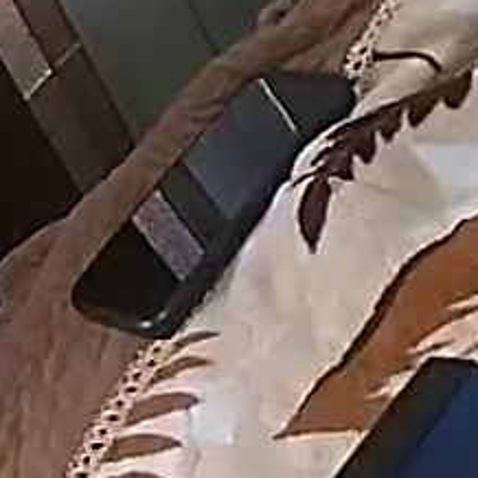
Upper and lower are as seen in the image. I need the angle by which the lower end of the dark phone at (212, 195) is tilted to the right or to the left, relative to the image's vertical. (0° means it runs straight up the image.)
left by 39°
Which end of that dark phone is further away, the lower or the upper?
upper
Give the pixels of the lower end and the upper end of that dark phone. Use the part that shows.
(103, 335) and (327, 58)
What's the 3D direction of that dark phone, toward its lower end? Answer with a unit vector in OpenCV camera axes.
(-0.62, 0.73, -0.30)
